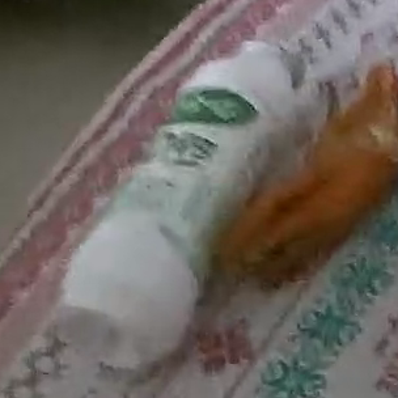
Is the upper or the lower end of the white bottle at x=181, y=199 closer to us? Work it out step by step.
Ends: lower x=88, y=354; upper x=284, y=51
Axis, upper to lower (right, down, forward): x=-0.45, y=0.72, z=-0.54
Result: lower
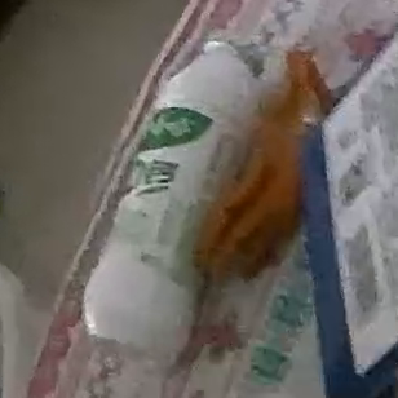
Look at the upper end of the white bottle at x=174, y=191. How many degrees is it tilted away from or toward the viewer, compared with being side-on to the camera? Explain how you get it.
Ends: upper x=240, y=33; lower x=121, y=353
Axis, lower to upper (right, down, forward): x=0.33, y=-0.88, z=0.34
Result: away by 20 degrees
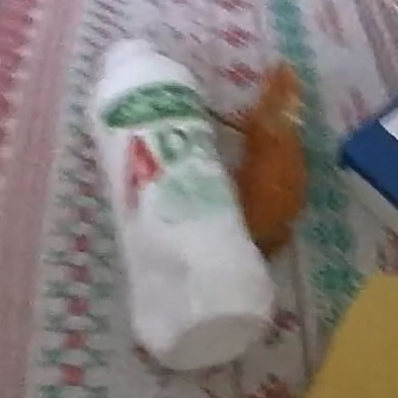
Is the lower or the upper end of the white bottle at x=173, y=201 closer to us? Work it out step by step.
Ends: lower x=220, y=365; upper x=127, y=40
Axis, upper to lower (right, down, forward): x=0.24, y=0.80, z=-0.55
Result: lower
